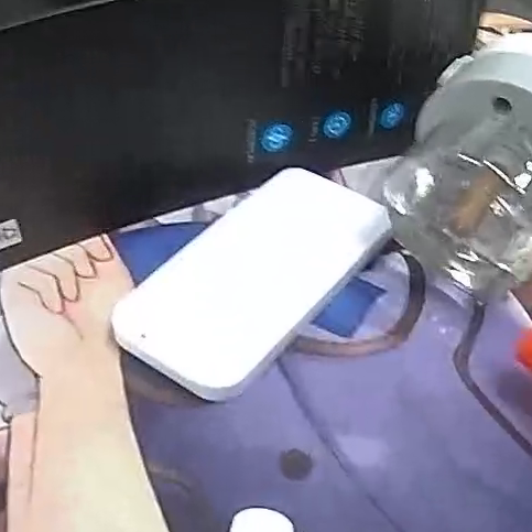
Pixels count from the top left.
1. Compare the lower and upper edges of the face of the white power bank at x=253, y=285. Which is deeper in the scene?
the upper edge
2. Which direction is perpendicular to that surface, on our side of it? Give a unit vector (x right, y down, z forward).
[0.07, -0.71, -0.71]
